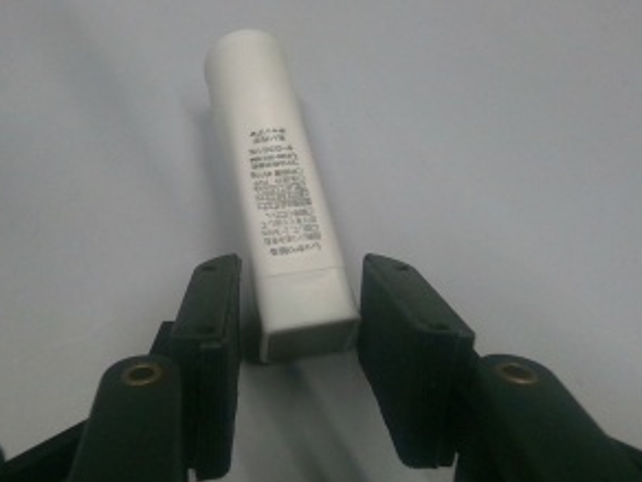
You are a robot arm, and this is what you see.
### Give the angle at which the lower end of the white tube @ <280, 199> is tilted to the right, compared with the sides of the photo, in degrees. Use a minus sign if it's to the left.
14

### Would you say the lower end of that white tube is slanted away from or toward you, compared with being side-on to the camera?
Toward

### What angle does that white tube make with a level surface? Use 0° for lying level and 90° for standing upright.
3°

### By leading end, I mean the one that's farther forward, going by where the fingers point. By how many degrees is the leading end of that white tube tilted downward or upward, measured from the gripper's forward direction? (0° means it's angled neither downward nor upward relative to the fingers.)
Up by 43°

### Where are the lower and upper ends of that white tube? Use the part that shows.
<318, 355> and <238, 31>

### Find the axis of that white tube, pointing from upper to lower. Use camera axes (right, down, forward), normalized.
[0.24, 0.84, -0.49]

